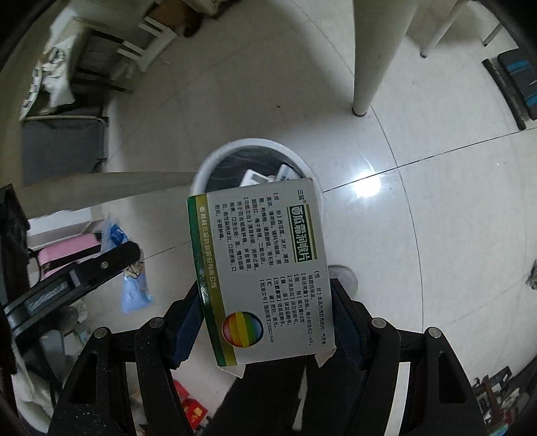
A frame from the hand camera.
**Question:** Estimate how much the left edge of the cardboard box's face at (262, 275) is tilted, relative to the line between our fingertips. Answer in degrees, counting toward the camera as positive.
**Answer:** 0

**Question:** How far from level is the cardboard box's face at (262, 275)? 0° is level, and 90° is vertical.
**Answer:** 22 deg

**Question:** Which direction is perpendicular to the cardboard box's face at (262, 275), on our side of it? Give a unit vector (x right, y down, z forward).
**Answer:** [0.01, -0.06, -1.00]

